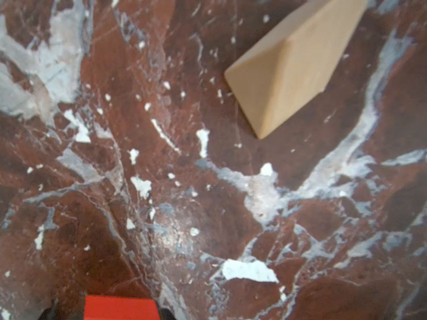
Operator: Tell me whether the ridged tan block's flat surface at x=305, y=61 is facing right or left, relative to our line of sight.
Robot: Right
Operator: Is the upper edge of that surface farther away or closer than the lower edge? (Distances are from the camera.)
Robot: Closer
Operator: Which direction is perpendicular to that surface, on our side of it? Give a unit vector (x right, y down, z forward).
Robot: (0.68, 0.61, -0.39)
